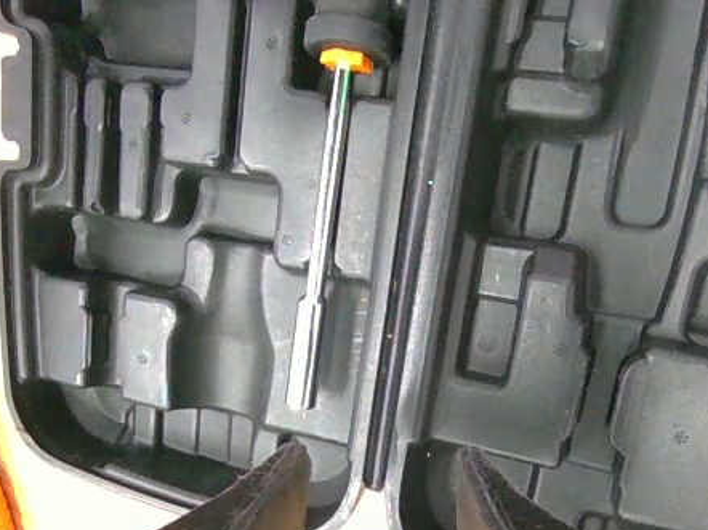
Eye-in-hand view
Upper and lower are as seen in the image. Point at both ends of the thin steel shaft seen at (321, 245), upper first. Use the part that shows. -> (346, 65) and (299, 409)
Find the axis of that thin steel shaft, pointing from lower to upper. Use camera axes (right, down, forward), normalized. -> (0.15, -0.99, -0.06)
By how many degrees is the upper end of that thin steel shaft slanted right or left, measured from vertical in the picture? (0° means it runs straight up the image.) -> 8° right
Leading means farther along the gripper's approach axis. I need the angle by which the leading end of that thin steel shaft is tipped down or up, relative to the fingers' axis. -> 53° up
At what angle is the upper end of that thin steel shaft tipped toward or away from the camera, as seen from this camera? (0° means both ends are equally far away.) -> 2° toward
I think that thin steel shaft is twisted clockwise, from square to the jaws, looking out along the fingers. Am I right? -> yep
